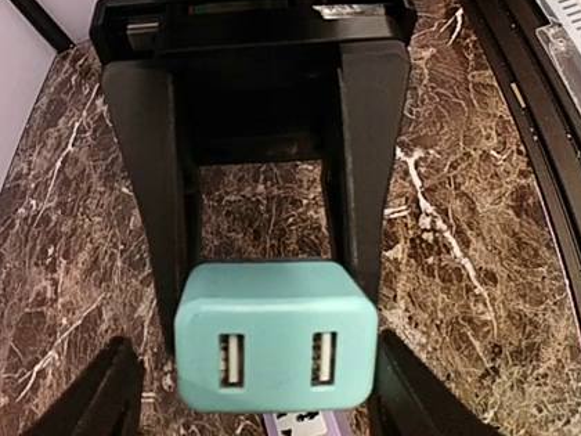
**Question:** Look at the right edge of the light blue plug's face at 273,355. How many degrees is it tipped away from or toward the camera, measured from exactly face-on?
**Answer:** away from the camera by 4°

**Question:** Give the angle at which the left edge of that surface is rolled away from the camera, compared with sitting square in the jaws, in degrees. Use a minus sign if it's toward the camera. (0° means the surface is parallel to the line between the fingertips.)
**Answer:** -1

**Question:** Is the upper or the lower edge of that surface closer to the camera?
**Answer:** the upper edge

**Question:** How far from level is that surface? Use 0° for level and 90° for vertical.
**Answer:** 44°

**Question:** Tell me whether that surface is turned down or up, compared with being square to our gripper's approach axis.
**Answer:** up

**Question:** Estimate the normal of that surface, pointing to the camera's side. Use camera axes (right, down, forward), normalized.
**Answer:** x=0.09, y=0.12, z=-0.99

